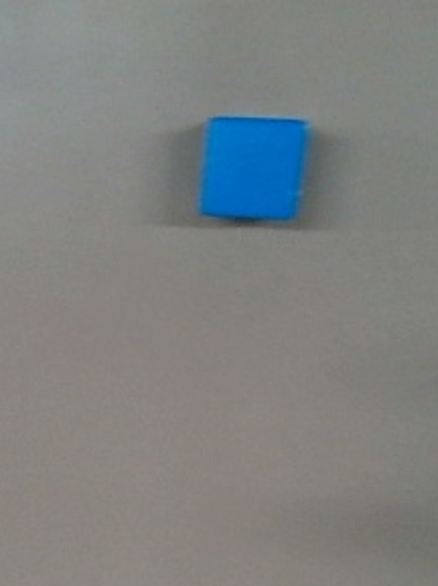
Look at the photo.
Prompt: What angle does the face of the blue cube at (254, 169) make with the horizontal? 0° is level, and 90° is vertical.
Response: 0°

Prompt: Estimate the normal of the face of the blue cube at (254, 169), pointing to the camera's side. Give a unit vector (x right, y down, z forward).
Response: [-0.01, 0.17, -0.99]

